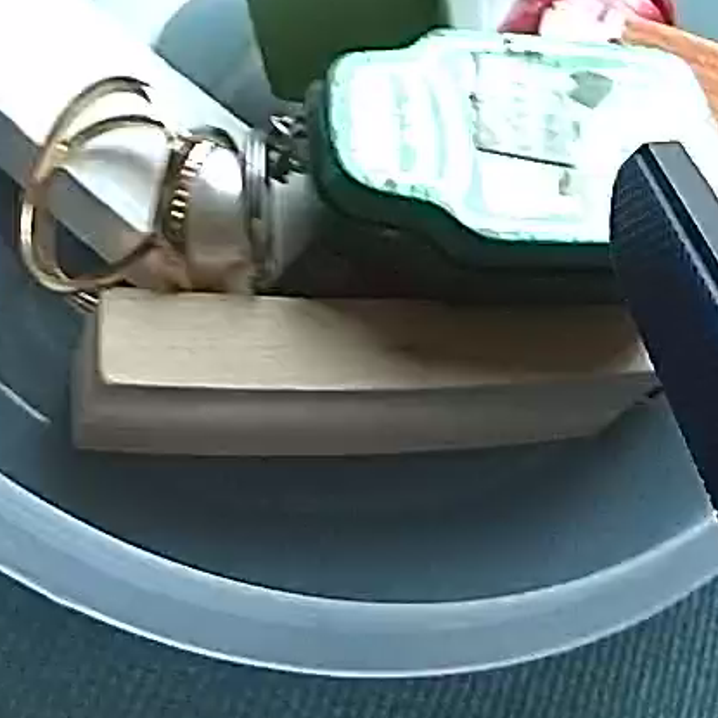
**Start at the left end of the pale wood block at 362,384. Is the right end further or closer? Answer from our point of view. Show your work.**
Ends: right 654,375; left 70,367
Axis, left to right (right, down, forward): (0.92, 0.03, 0.40)
Result: further

